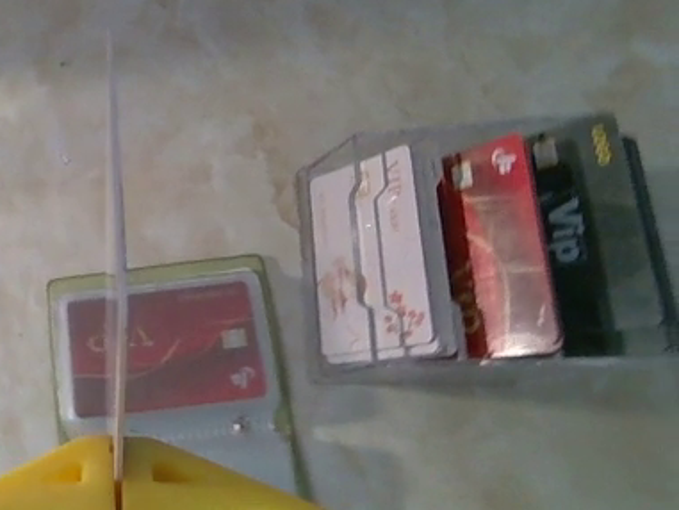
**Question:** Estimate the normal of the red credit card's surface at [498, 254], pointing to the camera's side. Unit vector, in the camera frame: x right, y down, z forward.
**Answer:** x=-0.58, y=-0.18, z=-0.79

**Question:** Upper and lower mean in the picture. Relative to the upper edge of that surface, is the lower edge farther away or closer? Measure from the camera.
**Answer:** Closer

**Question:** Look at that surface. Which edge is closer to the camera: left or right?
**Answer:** Right

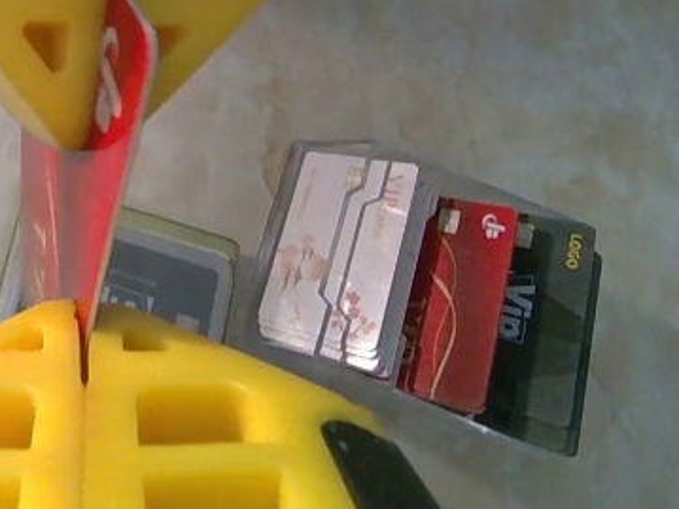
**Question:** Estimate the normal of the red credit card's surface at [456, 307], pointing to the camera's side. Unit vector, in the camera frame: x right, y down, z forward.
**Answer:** x=-0.25, y=-0.32, z=-0.91

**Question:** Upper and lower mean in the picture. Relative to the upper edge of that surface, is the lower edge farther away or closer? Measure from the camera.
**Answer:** Closer

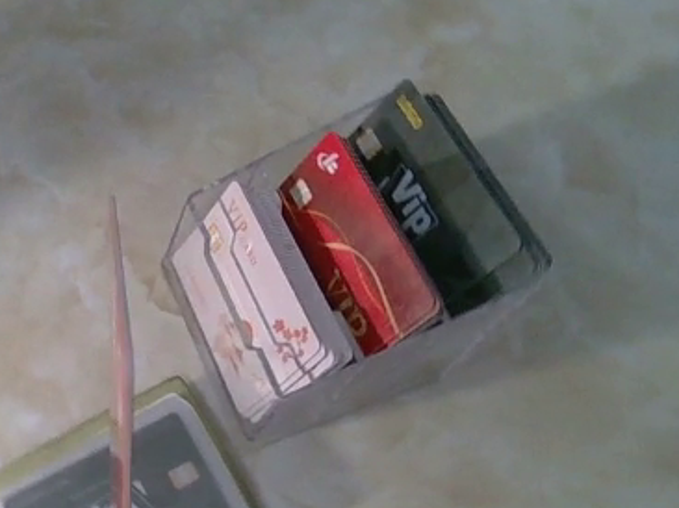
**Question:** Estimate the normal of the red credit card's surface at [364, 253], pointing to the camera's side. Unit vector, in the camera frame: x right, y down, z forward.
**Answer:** x=-0.63, y=-0.07, z=-0.78

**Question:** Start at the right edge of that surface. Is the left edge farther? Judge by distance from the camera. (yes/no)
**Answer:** Yes

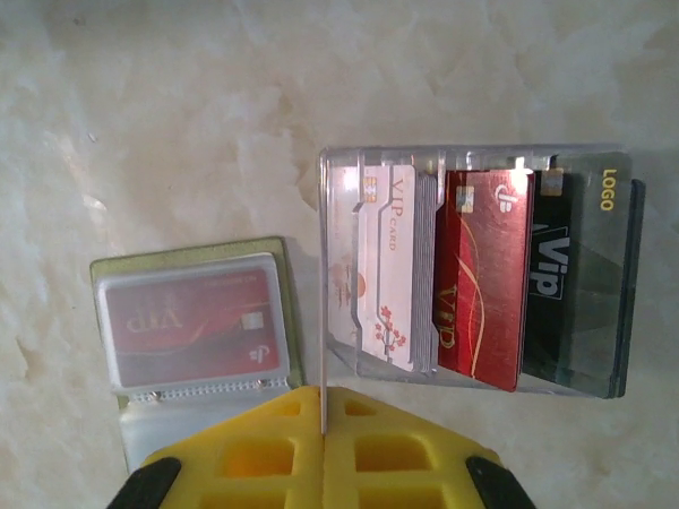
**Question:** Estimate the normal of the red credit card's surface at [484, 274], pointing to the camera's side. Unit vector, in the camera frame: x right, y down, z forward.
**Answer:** x=-0.72, y=0.11, z=-0.68

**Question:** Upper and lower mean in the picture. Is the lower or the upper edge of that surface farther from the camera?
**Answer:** Lower

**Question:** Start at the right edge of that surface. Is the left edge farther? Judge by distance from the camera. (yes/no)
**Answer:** Yes

